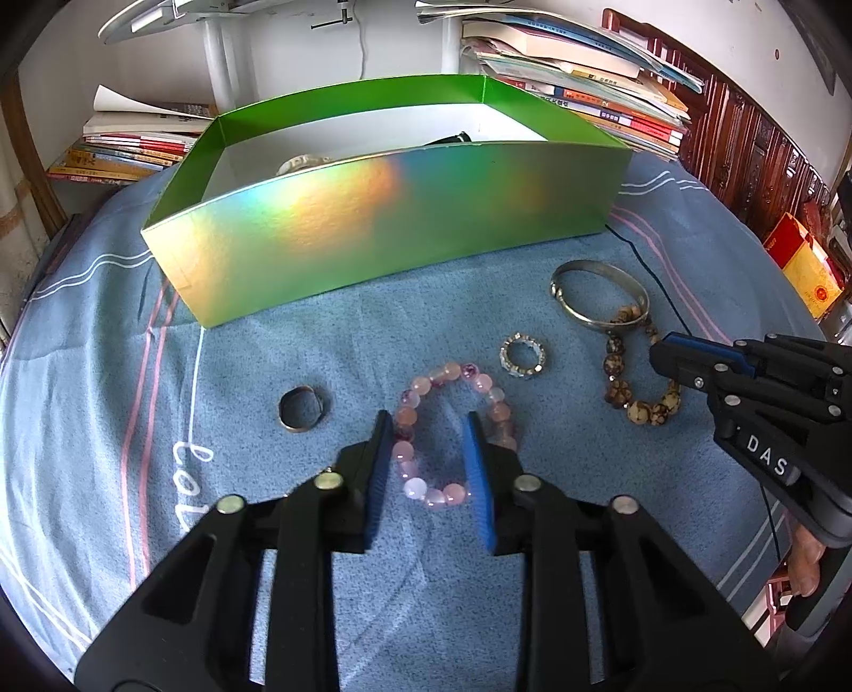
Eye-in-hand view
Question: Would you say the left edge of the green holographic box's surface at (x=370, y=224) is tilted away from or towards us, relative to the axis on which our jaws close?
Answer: Towards us.

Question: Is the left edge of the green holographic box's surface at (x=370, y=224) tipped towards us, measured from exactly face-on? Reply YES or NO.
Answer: YES

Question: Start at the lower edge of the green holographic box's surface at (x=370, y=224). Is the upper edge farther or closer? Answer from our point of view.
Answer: Closer.

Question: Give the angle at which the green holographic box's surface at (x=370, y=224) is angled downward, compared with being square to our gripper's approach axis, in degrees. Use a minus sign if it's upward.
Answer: 41

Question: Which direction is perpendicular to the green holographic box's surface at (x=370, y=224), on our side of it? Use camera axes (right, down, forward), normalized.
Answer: [0.34, 0.80, -0.50]

